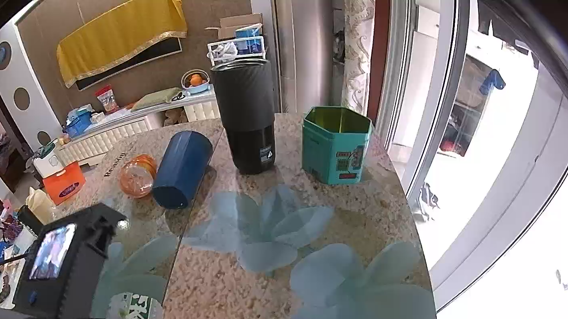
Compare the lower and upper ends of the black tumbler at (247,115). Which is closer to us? the upper end
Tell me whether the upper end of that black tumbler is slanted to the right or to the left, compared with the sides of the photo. to the left
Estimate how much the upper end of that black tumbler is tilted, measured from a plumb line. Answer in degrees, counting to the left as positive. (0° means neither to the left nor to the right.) 1
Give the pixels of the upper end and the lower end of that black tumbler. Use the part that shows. (236,57) and (257,174)
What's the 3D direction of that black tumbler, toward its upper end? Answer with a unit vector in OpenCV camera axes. x=-0.03, y=-0.80, z=-0.60
